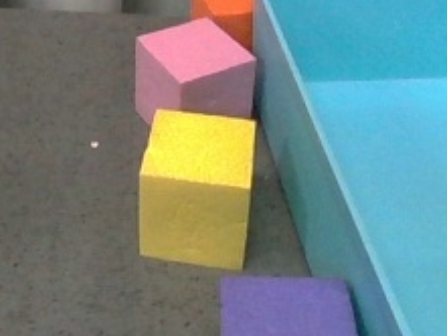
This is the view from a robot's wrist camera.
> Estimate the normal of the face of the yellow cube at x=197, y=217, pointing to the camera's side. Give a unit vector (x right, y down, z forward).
(-0.11, 0.64, -0.76)
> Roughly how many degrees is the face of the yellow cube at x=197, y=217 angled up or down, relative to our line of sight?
43° down.
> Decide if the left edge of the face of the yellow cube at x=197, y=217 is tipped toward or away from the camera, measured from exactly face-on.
Away from the camera.
